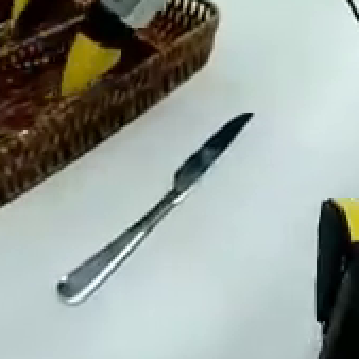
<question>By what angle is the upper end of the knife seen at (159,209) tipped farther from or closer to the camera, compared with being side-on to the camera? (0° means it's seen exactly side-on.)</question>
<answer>37° farther from the camera</answer>
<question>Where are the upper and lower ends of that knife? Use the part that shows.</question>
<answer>(244,108) and (65,300)</answer>
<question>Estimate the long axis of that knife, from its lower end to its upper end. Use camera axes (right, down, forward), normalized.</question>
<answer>(0.51, -0.59, 0.62)</answer>
